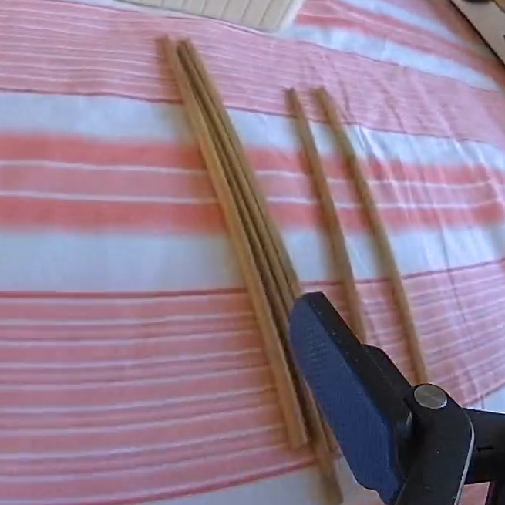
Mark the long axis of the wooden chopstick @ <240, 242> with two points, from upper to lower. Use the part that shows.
<166, 39> and <301, 447>
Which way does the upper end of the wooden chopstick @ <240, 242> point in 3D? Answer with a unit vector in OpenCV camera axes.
(-0.31, -0.89, 0.33)
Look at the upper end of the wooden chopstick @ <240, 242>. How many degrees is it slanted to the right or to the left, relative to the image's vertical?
left by 18°
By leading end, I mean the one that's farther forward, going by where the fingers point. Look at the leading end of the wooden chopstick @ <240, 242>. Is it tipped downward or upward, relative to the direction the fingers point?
up
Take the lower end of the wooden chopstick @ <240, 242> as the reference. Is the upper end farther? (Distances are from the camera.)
yes
